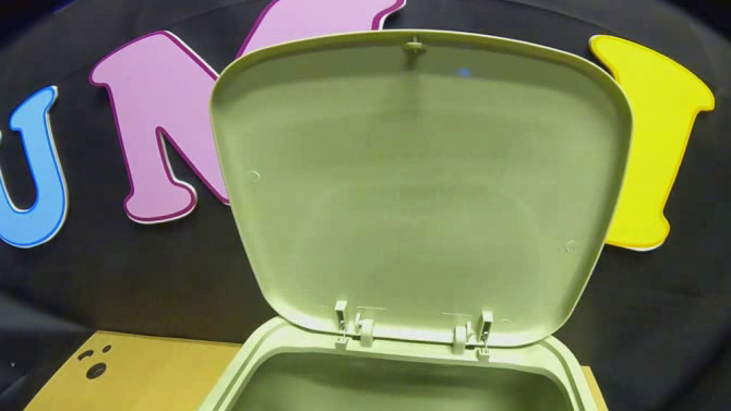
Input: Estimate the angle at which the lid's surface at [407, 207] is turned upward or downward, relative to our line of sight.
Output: 21 degrees downward
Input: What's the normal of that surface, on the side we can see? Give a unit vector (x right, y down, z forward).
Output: [-0.19, 0.35, -0.92]
